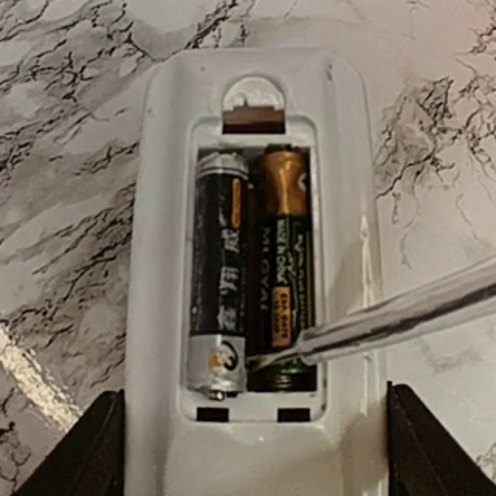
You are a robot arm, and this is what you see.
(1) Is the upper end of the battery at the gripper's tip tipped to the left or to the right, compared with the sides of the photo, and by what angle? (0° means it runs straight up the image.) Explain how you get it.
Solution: Ends: upper (227, 152); lower (213, 400)
Result: Right by 3 degrees
